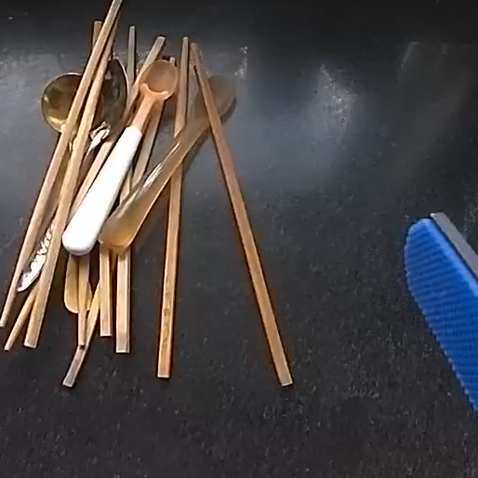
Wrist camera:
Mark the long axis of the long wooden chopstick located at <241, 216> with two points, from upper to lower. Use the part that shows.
<193, 44> and <286, 386>

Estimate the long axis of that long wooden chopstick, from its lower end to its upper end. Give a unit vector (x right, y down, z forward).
(-0.25, -0.94, 0.22)

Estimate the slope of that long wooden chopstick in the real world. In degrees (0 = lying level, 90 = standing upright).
3 deg

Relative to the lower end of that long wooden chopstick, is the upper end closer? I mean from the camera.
no

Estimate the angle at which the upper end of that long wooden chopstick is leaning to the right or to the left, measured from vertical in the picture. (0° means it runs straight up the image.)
15 deg to the left

